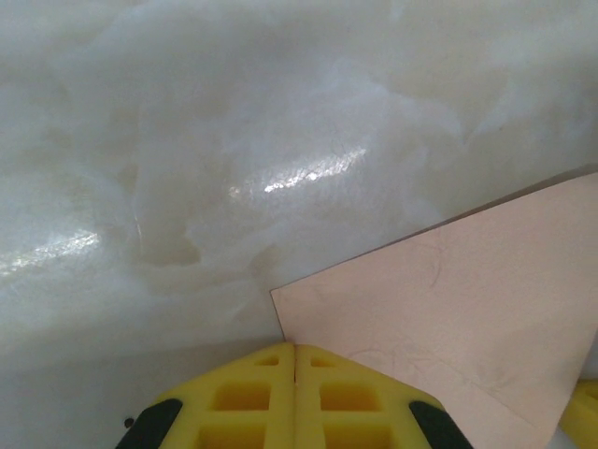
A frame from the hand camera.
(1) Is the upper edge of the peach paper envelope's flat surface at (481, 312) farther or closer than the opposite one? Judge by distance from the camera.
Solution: closer
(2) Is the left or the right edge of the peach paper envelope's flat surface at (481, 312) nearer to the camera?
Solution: left
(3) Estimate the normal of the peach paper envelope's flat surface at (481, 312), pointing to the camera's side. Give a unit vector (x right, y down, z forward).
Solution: x=0.31, y=0.11, z=-0.94
